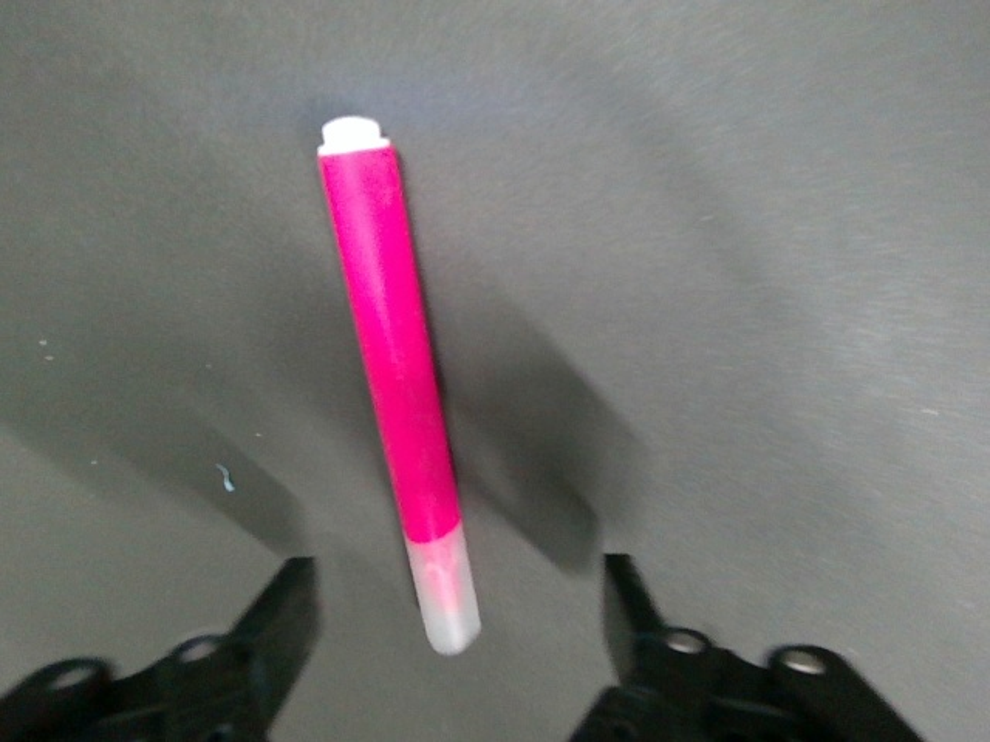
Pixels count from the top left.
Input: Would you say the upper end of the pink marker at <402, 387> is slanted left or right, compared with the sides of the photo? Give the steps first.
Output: Ends: upper <346, 117>; lower <459, 652>
Result: left
